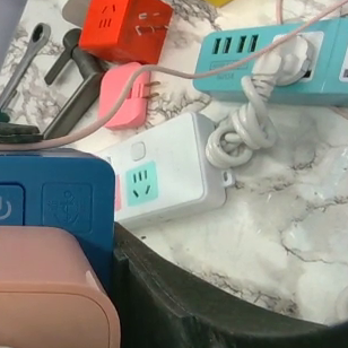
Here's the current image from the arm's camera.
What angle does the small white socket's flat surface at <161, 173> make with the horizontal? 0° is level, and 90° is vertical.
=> 1 degree
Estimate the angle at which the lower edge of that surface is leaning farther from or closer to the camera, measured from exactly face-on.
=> 14 degrees closer
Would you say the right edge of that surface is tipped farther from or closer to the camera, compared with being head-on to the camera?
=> Closer
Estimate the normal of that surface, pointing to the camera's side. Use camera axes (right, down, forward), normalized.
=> [-0.60, -0.19, -0.78]
